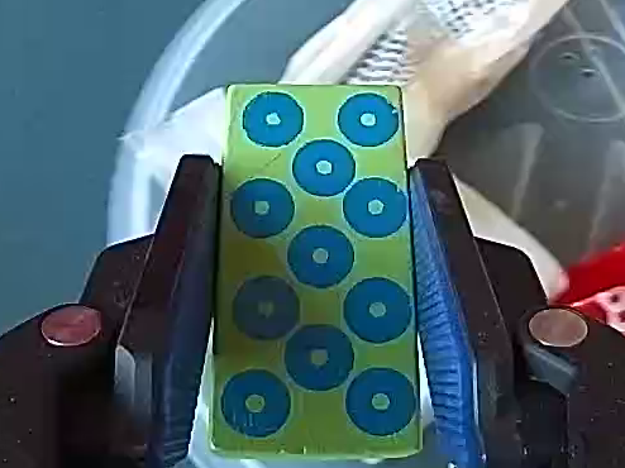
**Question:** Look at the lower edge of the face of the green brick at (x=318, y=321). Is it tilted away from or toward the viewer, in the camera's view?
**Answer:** Toward the viewer

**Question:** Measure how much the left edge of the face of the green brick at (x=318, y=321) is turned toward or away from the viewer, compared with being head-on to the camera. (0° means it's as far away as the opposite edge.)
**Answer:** Toward the viewer by 1°

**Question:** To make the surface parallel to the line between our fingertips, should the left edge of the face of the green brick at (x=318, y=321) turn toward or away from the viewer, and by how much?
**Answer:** 0°

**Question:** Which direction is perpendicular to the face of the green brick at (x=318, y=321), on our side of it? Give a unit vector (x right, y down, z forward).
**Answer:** (0.01, -0.25, -0.97)

